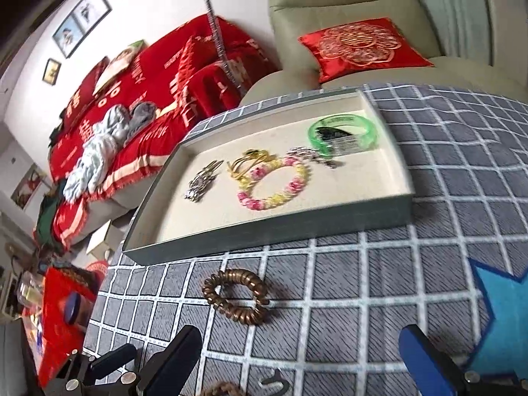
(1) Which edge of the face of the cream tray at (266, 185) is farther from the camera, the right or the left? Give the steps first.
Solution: Normal (right, down, forward): (-0.39, -0.66, -0.64)
Result: Left.
